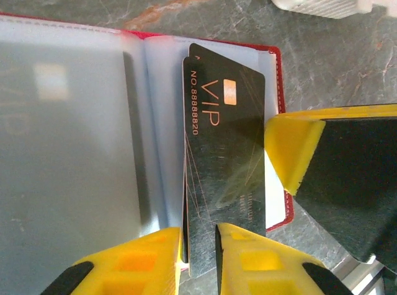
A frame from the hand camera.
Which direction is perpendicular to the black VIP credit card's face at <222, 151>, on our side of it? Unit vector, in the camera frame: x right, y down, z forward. (0.61, 0.02, -0.80)
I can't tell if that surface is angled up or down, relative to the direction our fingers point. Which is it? up
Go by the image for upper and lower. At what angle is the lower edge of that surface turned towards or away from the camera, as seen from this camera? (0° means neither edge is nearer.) away by 3°
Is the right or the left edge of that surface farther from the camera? right
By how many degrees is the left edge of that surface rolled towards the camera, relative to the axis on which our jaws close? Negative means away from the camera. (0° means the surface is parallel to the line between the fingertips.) 38
